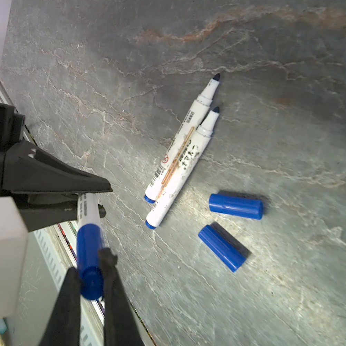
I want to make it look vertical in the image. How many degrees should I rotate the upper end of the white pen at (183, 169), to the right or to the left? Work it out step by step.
Ends: upper (218, 107); lower (149, 228)
Result: Turn it to the left by 29 degrees.

